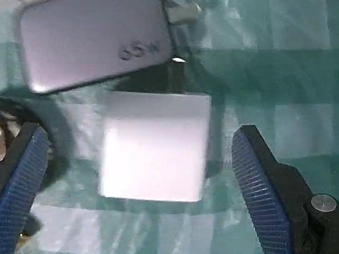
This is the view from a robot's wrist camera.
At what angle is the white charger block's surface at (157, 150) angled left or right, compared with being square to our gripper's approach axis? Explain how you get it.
Normal (right, down, forward): (0.04, 0.15, -0.99)
Fingers: (-0.08, -0.48, 0.87)
Result: 3 deg left
